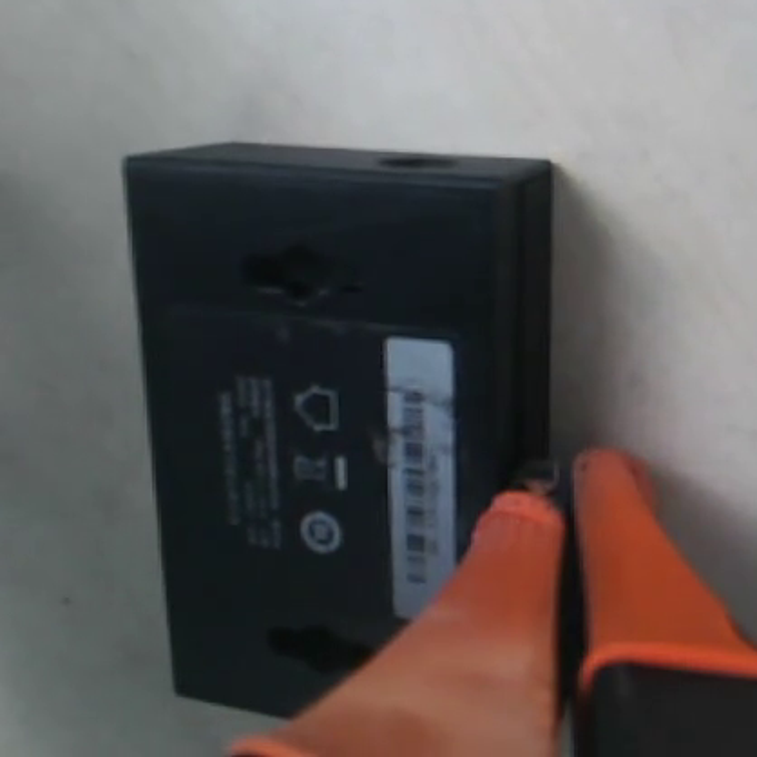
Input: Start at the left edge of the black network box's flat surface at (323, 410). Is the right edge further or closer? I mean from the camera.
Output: closer
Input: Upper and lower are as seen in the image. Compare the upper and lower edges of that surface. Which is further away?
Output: lower
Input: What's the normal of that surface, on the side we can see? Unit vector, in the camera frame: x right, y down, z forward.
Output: (-0.39, 0.32, -0.86)
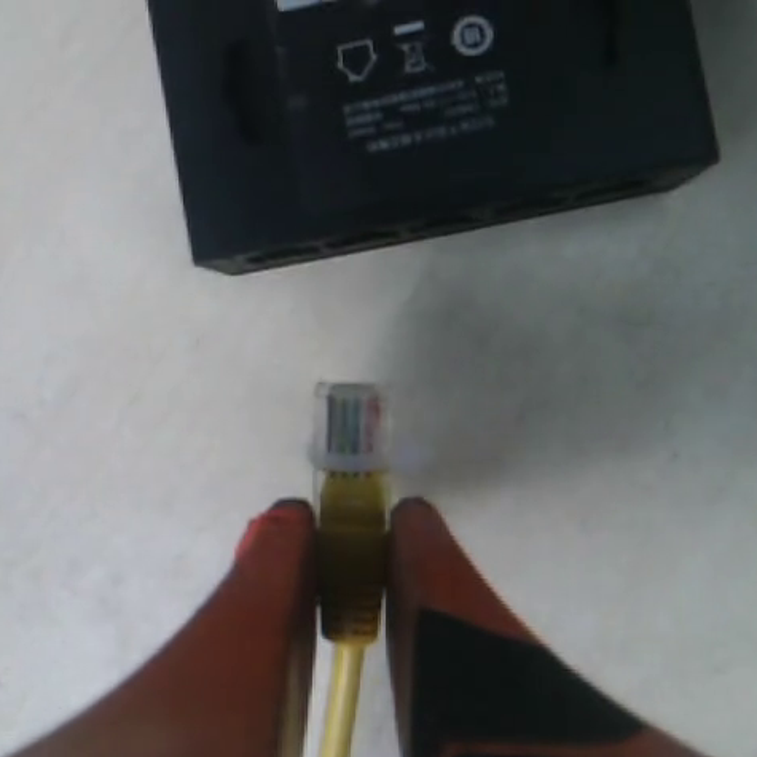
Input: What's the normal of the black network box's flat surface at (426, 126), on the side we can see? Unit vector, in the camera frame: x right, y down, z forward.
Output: (-0.07, 0.06, -1.00)
